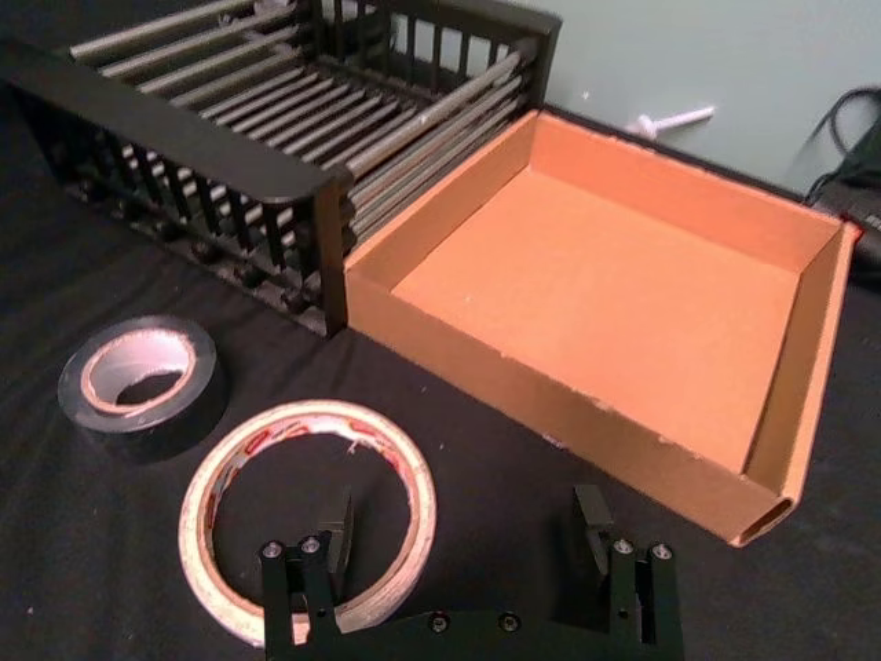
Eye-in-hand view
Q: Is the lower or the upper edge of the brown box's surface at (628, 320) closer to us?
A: Lower
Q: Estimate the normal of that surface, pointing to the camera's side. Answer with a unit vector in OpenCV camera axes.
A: (0.06, -0.68, -0.73)
